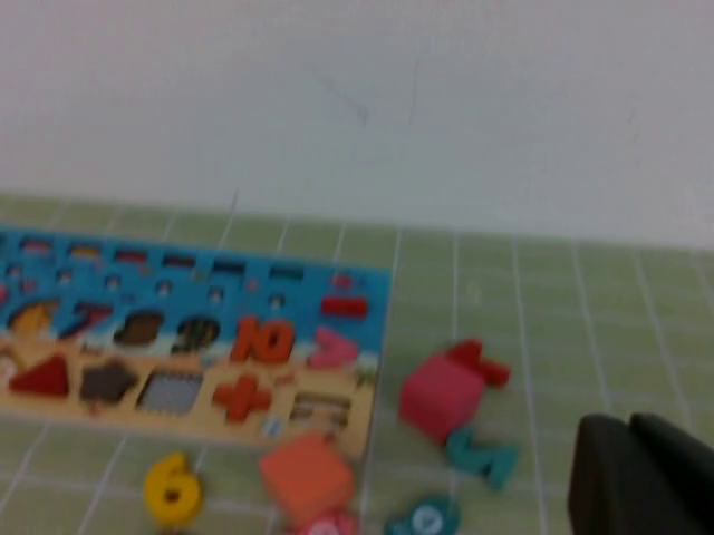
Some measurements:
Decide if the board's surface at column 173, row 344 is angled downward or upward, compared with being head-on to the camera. up
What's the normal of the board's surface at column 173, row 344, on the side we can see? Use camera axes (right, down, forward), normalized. x=0.05, y=-0.79, z=-0.61
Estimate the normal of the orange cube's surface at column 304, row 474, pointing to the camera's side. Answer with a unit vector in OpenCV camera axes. x=0.04, y=-0.75, z=-0.66
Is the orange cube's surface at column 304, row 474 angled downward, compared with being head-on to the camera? no
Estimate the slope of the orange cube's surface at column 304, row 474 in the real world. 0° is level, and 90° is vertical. 3°
